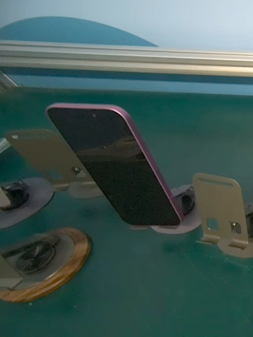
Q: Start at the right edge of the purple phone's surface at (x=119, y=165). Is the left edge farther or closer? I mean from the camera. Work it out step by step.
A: Normal (right, down, forward): x=-0.55, y=0.52, z=-0.65
Result: Farther.
